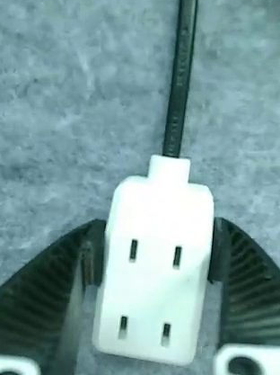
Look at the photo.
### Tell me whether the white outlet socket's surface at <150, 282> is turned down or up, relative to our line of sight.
down

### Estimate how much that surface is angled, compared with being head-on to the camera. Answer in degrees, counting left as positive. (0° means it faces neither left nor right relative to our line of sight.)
5

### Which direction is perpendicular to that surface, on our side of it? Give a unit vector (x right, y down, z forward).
(-0.10, 0.15, -0.98)

